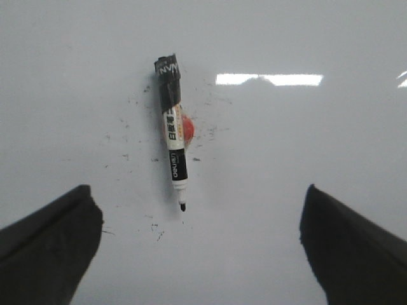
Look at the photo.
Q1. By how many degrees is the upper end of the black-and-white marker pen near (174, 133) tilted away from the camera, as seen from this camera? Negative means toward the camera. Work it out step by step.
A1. Ends: upper (166, 54); lower (183, 211)
Axis, lower to upper (right, down, forward): [-0.10, -0.98, -0.18]
Result: -7

